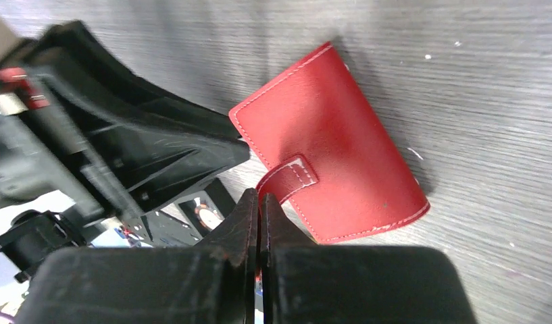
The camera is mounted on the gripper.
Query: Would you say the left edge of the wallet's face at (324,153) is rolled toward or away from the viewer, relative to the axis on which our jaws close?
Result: away
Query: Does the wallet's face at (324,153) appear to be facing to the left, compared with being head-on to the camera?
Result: yes
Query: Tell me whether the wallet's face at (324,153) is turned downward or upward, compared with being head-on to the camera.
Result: down
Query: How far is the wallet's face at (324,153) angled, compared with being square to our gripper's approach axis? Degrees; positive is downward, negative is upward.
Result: -25
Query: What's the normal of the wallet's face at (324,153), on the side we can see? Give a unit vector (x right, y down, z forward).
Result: (-0.35, 0.39, -0.85)
